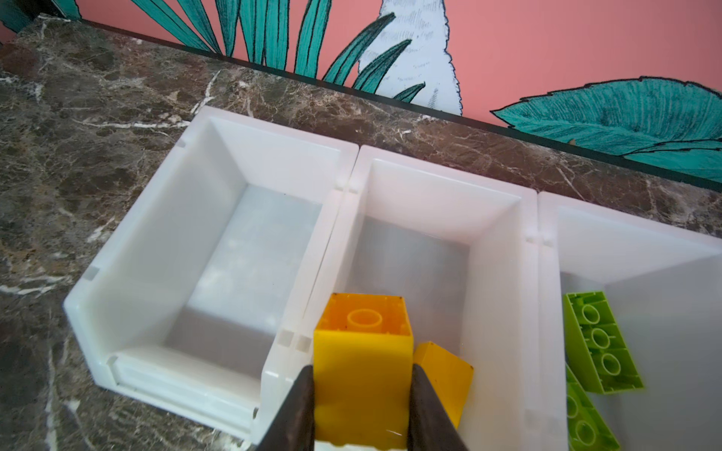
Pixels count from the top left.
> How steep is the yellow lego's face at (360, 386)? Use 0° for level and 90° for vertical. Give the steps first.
Normal (right, down, forward): [-0.06, 0.00, -1.00]
Up: [0.04, -0.45, -0.89]
Result: 28°
